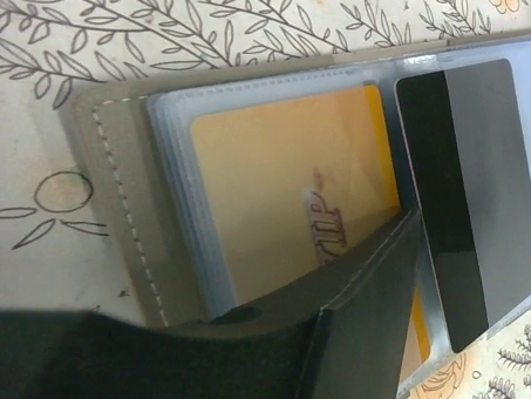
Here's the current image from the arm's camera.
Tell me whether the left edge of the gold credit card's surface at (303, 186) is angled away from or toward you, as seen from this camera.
toward

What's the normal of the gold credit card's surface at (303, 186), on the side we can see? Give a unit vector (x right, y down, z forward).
x=0.42, y=0.08, z=-0.91

